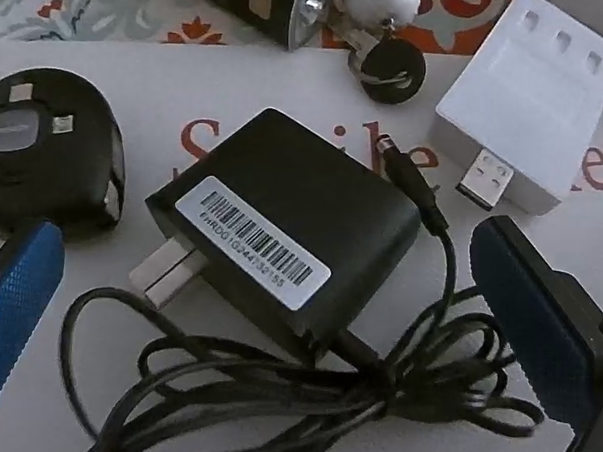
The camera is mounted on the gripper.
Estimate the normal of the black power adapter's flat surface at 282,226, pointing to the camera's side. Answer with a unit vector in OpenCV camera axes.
x=0.03, y=-0.48, z=-0.87
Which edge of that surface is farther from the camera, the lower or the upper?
upper
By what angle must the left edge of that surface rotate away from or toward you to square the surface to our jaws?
turn it 2° toward me
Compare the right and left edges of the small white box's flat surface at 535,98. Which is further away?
right
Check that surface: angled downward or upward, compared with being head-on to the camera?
up
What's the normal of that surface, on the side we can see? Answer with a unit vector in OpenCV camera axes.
x=0.07, y=-0.31, z=-0.95
